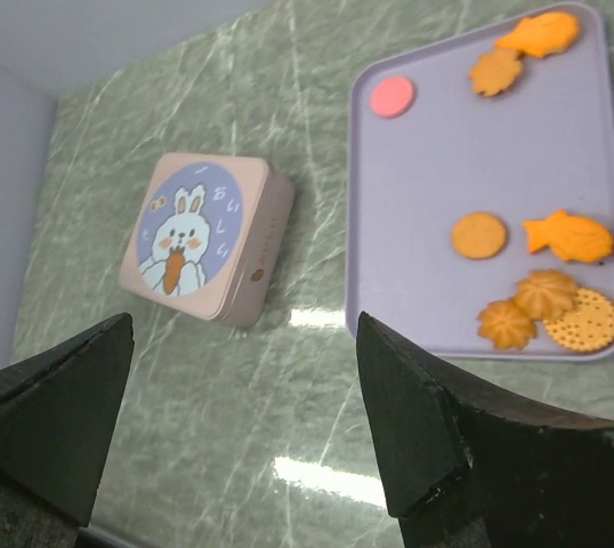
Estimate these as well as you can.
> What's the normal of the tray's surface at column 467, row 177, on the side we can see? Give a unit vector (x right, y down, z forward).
[-0.47, -0.20, -0.86]
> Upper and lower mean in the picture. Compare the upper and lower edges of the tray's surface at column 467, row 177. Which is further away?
the upper edge
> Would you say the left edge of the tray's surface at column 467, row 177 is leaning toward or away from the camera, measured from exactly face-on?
away from the camera
